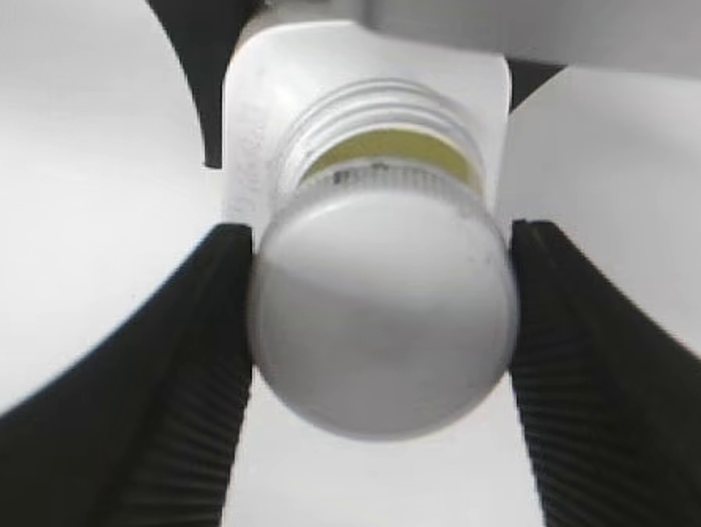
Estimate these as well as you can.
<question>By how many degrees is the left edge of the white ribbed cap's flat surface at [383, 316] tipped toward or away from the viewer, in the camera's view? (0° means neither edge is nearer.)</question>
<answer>0 deg</answer>
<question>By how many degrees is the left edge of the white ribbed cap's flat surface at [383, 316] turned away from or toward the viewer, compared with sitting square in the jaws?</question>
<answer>away from the viewer by 1 deg</answer>
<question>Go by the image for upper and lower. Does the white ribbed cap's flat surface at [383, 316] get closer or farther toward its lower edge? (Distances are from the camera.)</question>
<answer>farther</answer>
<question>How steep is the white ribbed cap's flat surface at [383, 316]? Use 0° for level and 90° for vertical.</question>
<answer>9 deg</answer>
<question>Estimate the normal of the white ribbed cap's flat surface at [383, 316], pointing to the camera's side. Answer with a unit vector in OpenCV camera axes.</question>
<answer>[-0.04, 0.33, -0.94]</answer>
